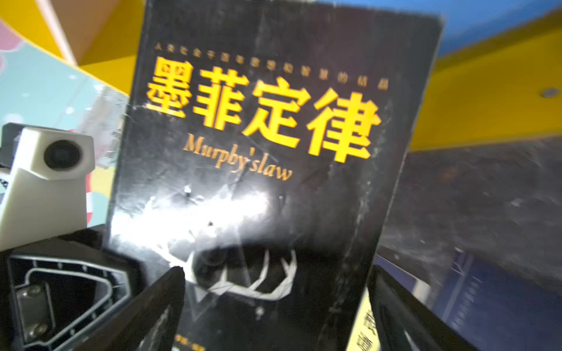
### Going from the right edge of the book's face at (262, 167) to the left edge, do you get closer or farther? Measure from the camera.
Farther.

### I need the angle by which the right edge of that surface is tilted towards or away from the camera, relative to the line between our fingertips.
12 deg towards.

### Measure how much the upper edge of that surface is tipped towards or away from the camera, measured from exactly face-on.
2 deg towards.

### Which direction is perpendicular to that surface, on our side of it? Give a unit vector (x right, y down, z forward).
[-0.17, 0.07, -0.98]

